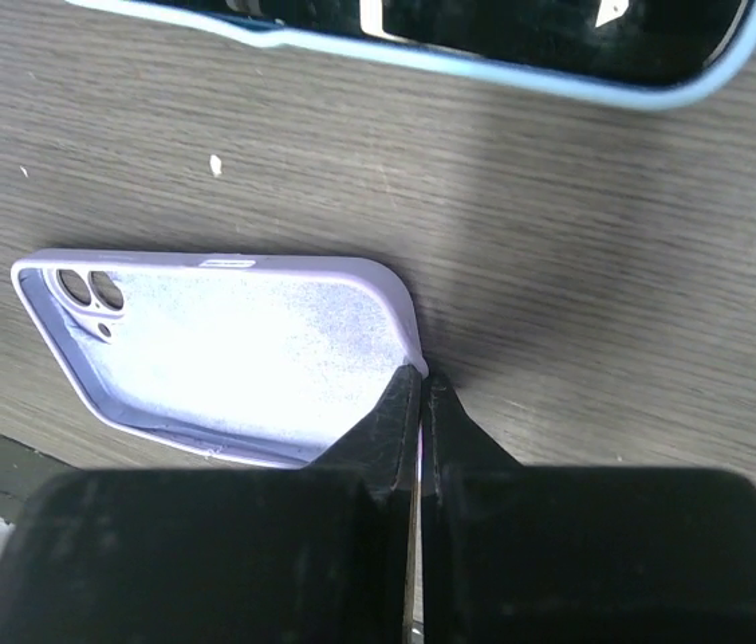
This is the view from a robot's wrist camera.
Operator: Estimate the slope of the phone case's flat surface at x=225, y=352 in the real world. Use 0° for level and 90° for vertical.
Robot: 1 deg
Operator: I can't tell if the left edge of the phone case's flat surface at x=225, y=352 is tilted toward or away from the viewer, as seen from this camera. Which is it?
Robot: away
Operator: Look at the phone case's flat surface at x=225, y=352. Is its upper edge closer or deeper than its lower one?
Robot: closer
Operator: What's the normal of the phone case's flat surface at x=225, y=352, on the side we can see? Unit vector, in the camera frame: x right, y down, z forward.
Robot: x=-0.42, y=0.53, z=-0.74
